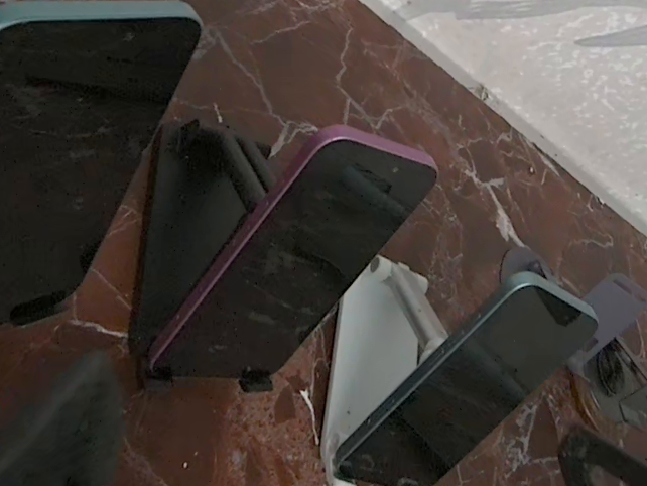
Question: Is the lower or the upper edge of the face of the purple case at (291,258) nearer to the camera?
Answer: The upper edge

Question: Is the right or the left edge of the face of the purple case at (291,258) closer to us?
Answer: The left edge

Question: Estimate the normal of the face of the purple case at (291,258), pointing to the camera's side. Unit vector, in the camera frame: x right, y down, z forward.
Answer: (0.28, 0.77, -0.57)

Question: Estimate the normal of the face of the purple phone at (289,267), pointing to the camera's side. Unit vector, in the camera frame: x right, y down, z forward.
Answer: (0.29, 0.77, -0.57)

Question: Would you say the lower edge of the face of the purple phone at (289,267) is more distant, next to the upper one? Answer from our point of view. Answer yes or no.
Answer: Yes

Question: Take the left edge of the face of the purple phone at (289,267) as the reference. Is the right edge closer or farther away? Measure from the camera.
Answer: Farther away

